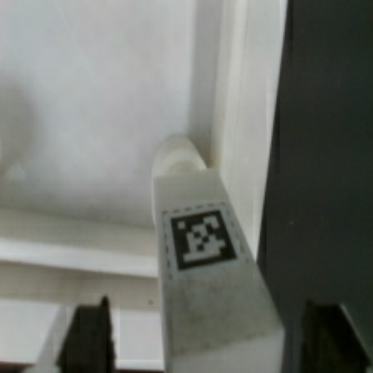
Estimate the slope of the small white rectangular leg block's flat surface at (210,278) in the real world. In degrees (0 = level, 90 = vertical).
80 degrees

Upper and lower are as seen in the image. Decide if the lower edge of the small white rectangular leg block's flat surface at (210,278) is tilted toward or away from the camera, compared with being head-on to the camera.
toward the camera

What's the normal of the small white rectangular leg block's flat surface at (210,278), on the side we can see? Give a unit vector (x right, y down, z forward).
(-0.03, -0.91, -0.42)

